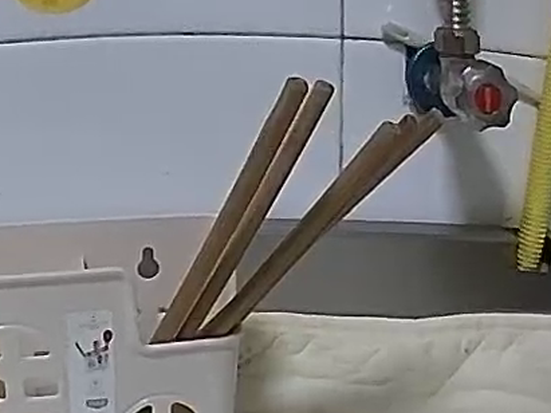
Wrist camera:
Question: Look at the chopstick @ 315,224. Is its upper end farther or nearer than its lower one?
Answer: Nearer

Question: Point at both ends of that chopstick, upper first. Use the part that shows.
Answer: 425,106 and 204,342

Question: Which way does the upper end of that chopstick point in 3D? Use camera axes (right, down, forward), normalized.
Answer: (0.59, -0.67, -0.45)

